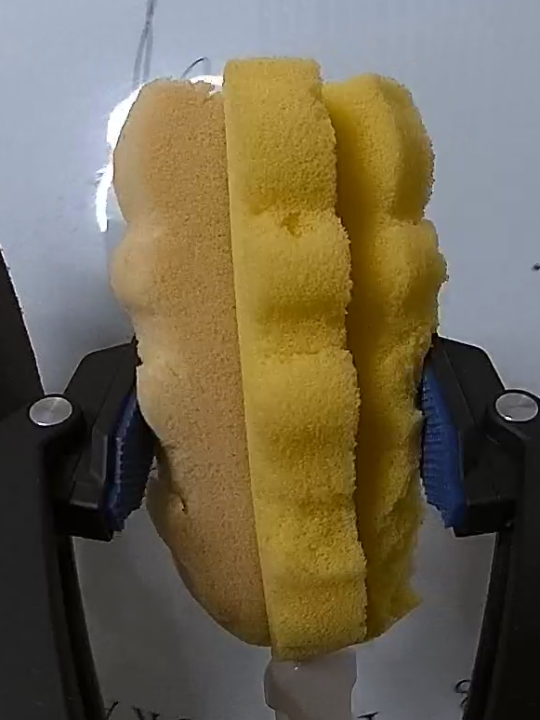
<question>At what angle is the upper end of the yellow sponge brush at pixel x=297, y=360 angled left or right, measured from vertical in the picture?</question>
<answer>3 degrees left</answer>
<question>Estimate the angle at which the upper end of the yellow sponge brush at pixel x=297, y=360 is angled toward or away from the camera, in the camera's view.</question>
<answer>10 degrees toward</answer>
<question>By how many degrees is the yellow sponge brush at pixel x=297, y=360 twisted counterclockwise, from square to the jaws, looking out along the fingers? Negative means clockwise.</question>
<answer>4</answer>
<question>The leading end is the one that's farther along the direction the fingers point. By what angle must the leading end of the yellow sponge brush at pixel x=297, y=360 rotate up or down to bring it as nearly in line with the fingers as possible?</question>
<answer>turn it 62 degrees down</answer>
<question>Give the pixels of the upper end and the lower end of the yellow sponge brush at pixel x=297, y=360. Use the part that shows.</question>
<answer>x=279, y=57 and x=315, y=656</answer>
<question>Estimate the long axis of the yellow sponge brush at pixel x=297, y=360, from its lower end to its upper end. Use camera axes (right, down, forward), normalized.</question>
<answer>x=-0.06, y=-0.99, z=-0.12</answer>
